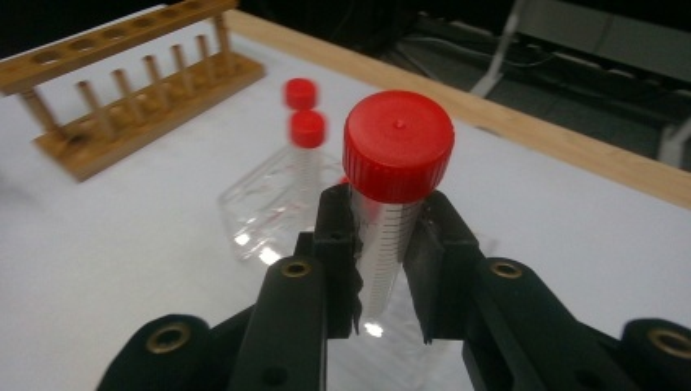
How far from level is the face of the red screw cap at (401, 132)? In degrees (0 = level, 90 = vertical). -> 11 deg
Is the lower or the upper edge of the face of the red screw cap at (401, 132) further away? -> Upper
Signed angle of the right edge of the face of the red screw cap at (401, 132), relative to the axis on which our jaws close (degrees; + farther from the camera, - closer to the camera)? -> 0
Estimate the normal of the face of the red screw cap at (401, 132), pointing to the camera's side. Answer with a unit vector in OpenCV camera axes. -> [0.01, -0.51, -0.86]
